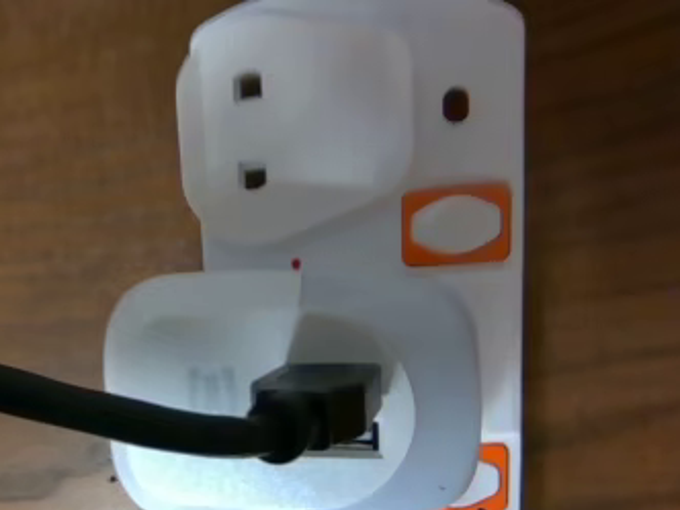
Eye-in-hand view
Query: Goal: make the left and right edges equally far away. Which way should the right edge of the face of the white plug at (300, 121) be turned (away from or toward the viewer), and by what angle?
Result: Turn it 6 deg away from the viewer
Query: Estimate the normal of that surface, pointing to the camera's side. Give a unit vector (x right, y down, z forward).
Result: [-0.04, 0.03, -1.00]
